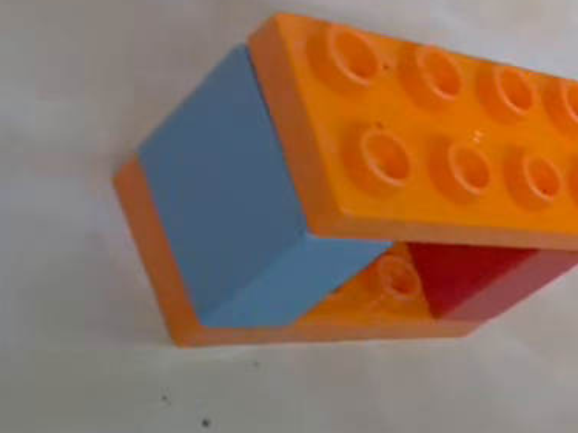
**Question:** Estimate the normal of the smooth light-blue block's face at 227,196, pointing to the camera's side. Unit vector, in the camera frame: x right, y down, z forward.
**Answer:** [-0.85, 0.02, -0.53]

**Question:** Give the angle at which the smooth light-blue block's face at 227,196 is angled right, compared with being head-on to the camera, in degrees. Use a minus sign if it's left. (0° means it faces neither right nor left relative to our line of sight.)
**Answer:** -60

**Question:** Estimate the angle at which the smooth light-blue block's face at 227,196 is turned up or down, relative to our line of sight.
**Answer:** Down by 1°.

